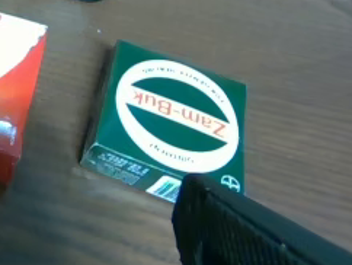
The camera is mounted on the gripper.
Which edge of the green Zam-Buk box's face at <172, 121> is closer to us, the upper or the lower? the lower edge
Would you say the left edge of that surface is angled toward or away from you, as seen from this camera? toward me
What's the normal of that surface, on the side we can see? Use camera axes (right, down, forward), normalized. [0.44, -0.43, -0.79]
